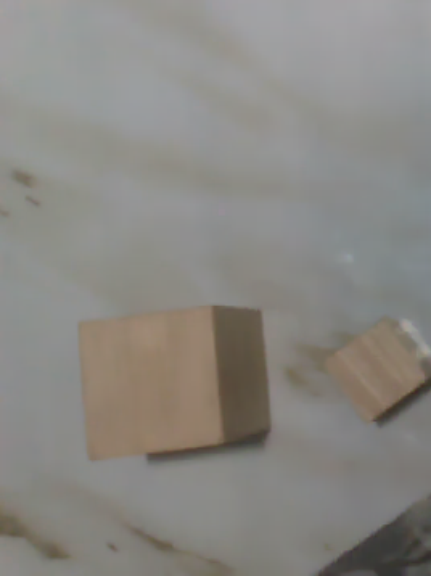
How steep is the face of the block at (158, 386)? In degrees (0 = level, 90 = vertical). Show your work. Normal (right, down, forward): (-0.39, -0.03, -0.92)
Up: (-0.38, -0.05, -0.92)
Result: 2 degrees
